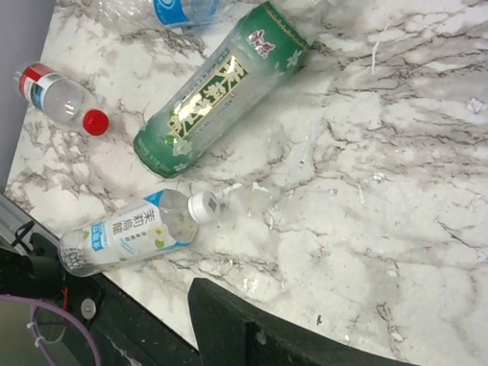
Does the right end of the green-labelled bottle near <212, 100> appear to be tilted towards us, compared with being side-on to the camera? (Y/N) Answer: Y
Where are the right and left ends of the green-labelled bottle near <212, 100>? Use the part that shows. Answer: <290, 23> and <145, 164>
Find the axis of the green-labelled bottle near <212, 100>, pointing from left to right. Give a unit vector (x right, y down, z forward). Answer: x=0.74, y=-0.59, z=-0.32
